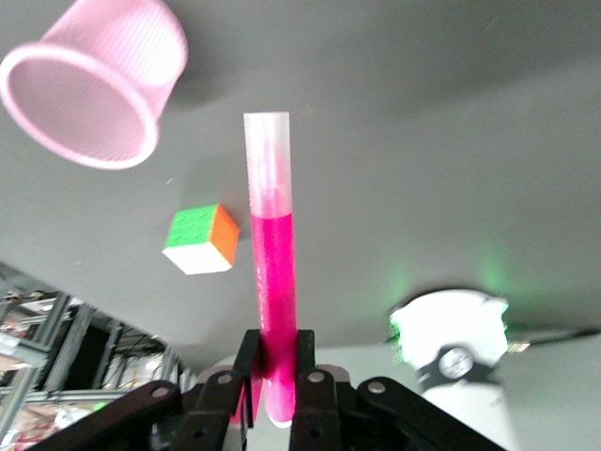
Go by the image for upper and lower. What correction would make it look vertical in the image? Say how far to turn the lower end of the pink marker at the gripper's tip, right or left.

Turn it 3 degrees left

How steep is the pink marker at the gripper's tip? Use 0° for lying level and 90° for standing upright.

38 degrees

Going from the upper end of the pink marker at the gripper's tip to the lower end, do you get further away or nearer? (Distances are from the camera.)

Further away

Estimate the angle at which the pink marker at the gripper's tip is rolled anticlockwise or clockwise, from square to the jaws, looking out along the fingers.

0 degrees

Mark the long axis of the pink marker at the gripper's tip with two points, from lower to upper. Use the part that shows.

(282, 427) and (266, 113)

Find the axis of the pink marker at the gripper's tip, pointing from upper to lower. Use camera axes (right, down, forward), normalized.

[0.03, 0.96, 0.27]

